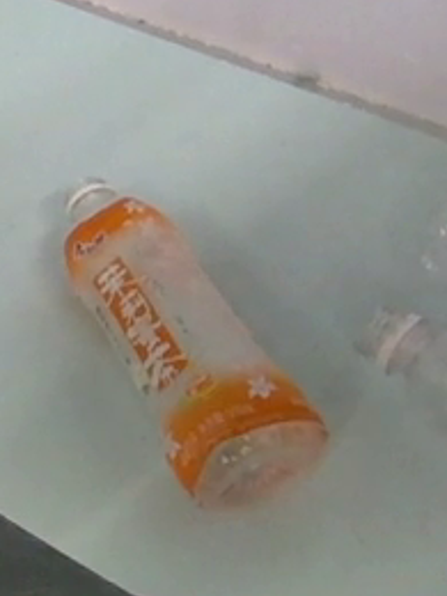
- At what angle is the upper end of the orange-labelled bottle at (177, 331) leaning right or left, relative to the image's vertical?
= 32 degrees left.
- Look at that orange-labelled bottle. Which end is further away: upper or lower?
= The upper end.
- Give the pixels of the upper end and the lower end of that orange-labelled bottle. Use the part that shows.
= (84, 181) and (276, 492)
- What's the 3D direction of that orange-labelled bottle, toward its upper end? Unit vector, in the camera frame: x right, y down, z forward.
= x=-0.43, y=-0.68, z=0.60
